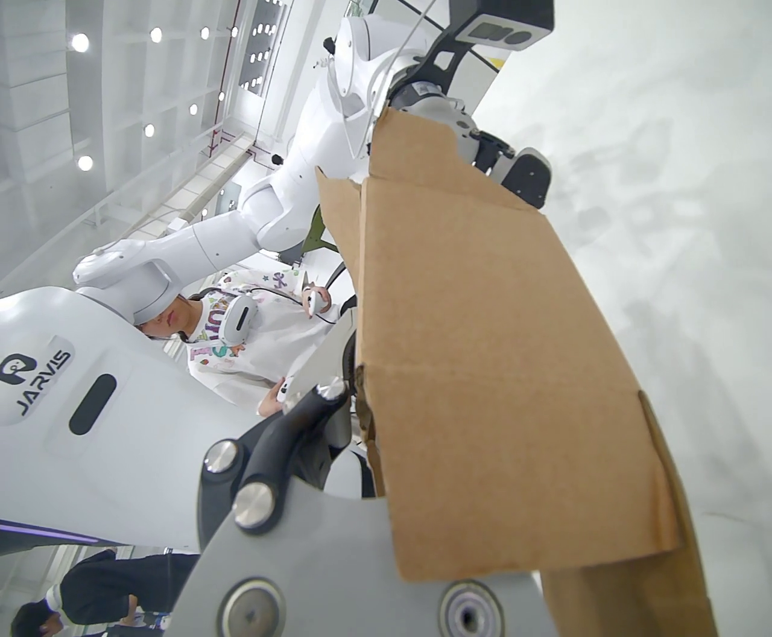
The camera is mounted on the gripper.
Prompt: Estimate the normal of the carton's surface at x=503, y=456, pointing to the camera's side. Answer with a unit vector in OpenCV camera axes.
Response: (0.07, -0.37, -0.92)

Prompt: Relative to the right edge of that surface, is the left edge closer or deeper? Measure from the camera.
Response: closer

